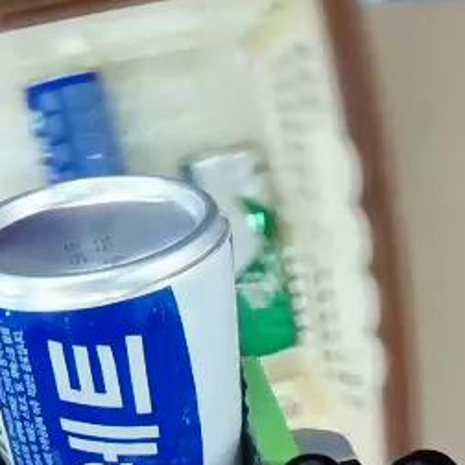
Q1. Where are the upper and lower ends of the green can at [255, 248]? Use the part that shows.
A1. [232, 145] and [276, 353]

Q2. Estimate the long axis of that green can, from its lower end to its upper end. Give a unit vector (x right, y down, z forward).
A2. x=-0.21, y=-0.98, z=-0.02

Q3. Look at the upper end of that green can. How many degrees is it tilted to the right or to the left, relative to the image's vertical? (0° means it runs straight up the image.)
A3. To the left by 12 degrees

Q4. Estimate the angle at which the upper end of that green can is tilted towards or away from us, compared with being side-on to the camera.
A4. Towards us by 3 degrees

